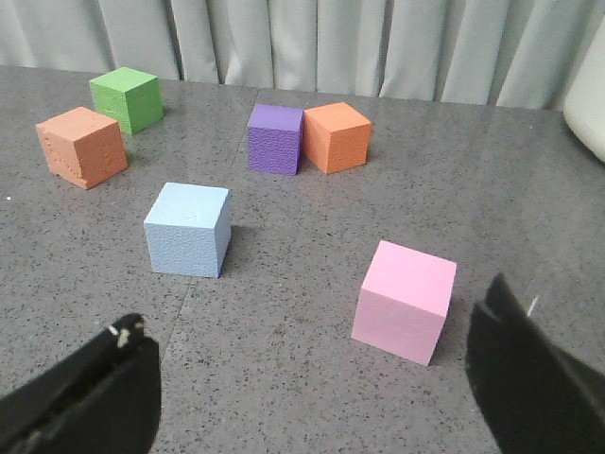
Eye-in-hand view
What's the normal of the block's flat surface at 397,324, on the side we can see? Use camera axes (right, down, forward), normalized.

(-0.40, 0.57, -0.72)

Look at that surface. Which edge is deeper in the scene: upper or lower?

lower

